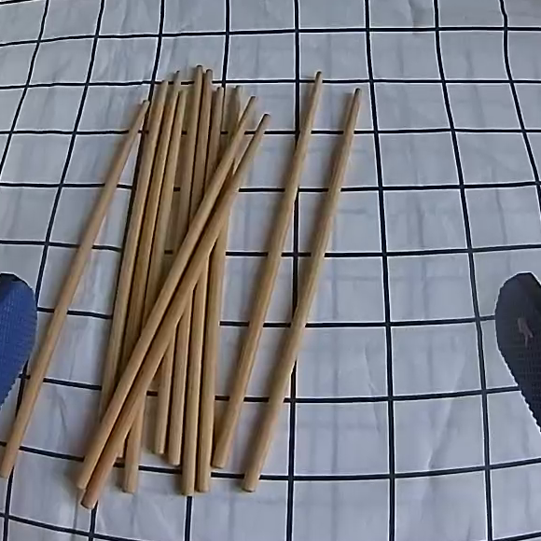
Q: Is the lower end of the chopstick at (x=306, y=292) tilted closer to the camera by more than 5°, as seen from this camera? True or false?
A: True
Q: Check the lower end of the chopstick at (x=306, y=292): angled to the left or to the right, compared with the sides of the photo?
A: Left
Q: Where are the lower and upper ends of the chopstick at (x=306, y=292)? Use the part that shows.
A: (x=247, y=491) and (x=358, y=88)
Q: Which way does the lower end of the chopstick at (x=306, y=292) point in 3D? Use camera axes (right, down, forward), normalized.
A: (-0.27, 0.91, -0.31)
